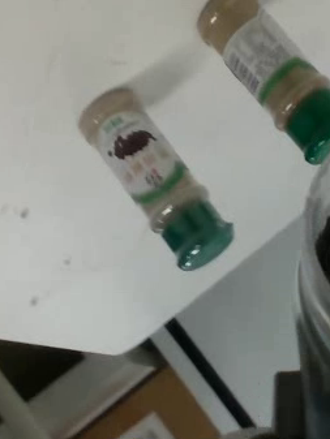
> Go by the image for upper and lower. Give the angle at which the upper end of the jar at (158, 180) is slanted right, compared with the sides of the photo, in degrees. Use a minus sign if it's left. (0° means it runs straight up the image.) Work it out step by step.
Ends: upper (97, 98); lower (215, 257)
Result: -37
